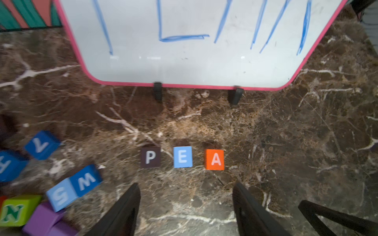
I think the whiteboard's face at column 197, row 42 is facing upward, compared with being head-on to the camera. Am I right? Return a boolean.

false

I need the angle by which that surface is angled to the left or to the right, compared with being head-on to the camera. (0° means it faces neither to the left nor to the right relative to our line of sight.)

9 deg right

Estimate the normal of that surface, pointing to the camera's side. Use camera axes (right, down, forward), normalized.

[0.10, 0.69, -0.72]

